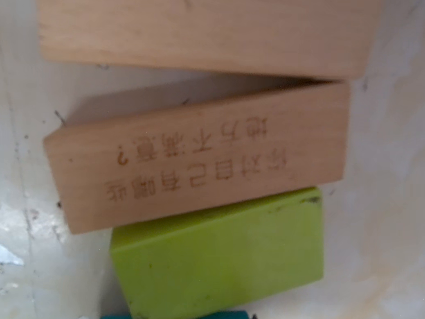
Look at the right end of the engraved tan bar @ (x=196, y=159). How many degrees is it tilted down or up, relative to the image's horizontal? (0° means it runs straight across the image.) Up by 12 degrees
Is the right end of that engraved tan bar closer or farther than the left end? Farther
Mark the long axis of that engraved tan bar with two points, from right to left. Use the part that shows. (x=356, y=123) and (x=54, y=190)
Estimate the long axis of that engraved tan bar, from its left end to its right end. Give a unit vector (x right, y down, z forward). [0.96, -0.19, 0.21]
